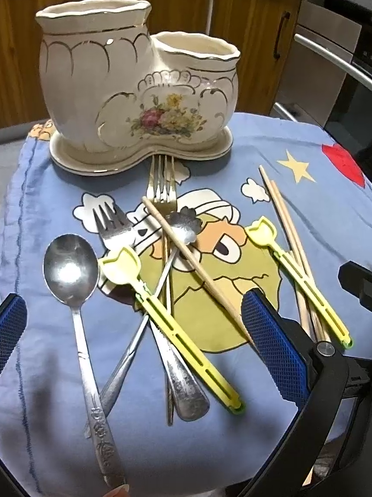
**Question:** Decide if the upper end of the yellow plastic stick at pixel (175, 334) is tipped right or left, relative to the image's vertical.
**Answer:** left

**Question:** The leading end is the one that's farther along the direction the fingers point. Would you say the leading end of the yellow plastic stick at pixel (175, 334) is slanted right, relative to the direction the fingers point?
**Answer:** no

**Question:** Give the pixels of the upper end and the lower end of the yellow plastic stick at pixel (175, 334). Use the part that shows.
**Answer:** (110, 251) and (242, 412)

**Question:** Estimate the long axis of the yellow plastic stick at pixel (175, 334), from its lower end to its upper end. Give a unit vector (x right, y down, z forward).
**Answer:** [-0.65, -0.73, 0.21]

